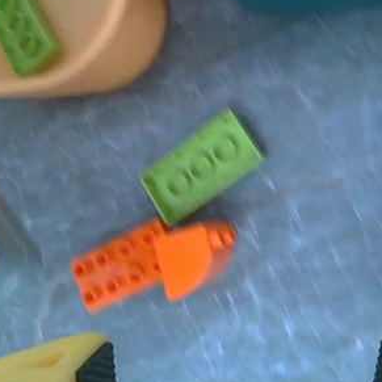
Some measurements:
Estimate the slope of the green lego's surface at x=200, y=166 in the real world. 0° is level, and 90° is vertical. 2°.
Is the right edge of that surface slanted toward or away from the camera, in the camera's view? Toward the camera.
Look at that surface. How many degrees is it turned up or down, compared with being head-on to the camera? Up by 4°.
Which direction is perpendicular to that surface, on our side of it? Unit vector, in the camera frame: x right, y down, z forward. (-0.44, -0.02, -0.90)
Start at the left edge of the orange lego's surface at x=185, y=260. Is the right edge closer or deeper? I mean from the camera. Closer.
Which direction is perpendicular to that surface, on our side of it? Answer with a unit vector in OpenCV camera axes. (-0.40, -0.01, -0.92)
